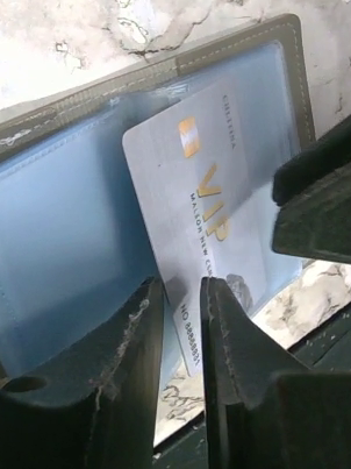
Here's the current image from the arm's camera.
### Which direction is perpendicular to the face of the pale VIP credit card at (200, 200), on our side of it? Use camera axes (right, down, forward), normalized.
(0.67, 0.23, -0.71)

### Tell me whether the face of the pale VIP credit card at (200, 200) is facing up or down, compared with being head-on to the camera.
Down

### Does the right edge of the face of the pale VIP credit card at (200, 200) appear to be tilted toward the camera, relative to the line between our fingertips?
Nope

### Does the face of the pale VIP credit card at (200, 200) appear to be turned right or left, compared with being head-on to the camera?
Right

